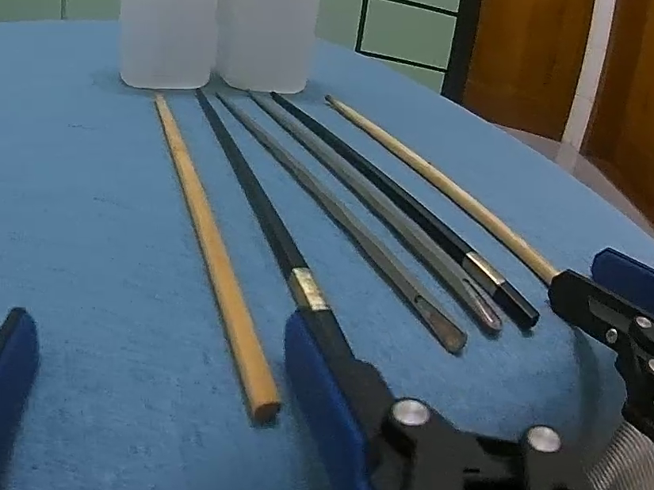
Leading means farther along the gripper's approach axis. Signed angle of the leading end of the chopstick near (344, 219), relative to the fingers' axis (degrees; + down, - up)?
-15
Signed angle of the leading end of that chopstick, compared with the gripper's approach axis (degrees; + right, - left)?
-13
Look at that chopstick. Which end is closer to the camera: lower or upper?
the lower end
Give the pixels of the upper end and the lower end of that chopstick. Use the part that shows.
(219, 95) and (461, 349)
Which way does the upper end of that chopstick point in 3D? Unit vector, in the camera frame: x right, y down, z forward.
(-0.48, -0.56, 0.67)
